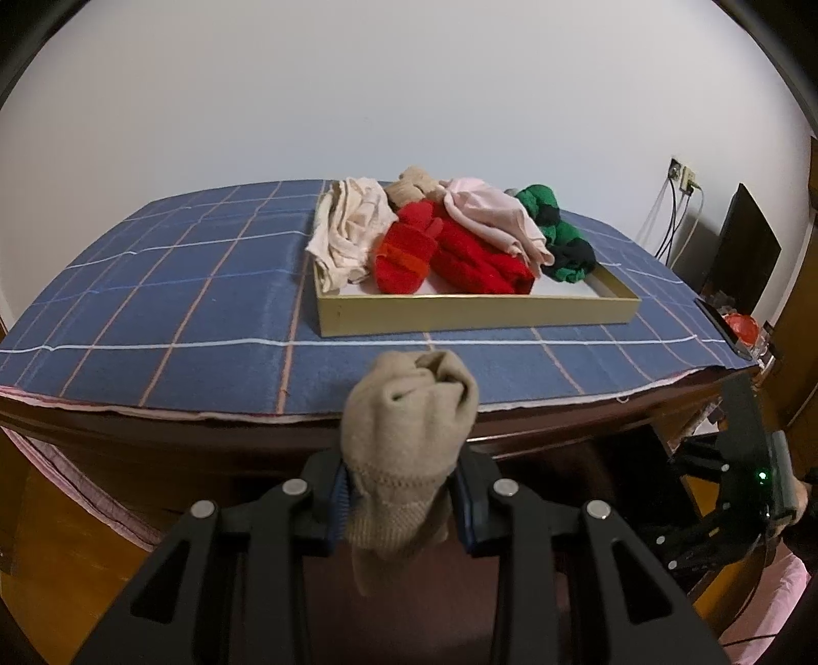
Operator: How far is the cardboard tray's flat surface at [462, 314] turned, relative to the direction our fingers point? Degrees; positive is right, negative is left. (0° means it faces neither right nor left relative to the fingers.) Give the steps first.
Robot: Normal (right, down, forward): (0.23, 0.63, -0.74)
Fingers: (-0.04, -0.21, 0.98)
Result: 14
